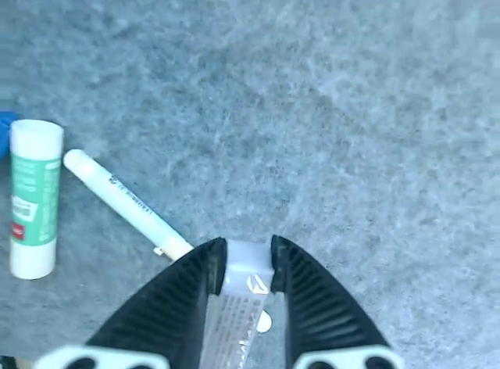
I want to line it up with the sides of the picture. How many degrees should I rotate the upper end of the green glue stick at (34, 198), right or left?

Turn it 1° left.

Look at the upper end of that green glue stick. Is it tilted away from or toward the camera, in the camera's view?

Toward the camera.

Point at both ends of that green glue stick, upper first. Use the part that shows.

(36, 119) and (32, 279)

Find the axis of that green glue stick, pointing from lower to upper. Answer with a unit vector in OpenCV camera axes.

(0.25, -0.89, -0.39)

